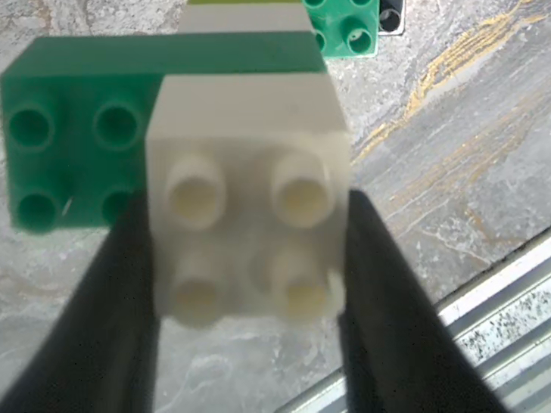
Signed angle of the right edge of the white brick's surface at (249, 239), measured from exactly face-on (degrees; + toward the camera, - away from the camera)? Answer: -1
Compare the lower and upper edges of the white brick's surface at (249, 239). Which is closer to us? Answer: Upper.
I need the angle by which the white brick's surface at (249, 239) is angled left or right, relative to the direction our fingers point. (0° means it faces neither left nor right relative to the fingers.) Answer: Right by 1 degree.
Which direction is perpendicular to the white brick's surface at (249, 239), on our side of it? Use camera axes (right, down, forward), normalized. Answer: (0.06, 0.43, -0.90)
